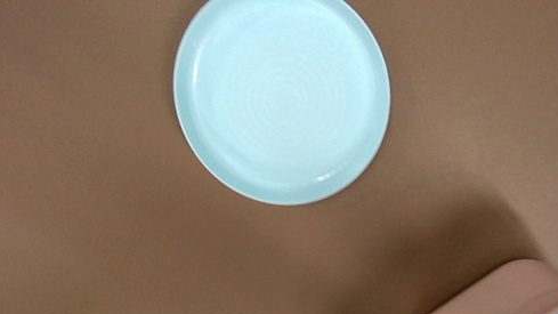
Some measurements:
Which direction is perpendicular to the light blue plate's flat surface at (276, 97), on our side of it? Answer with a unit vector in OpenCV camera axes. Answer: [-0.02, 0.23, -0.97]
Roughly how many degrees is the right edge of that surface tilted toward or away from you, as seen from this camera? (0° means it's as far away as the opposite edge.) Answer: Toward by 1°.
